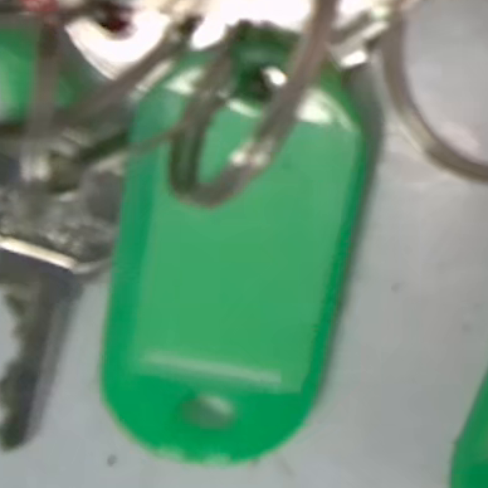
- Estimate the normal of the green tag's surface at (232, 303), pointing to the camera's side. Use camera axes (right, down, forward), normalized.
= x=-0.39, y=0.49, z=-0.78
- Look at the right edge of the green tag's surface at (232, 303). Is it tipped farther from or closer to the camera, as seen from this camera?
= closer
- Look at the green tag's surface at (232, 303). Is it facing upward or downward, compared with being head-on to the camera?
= down
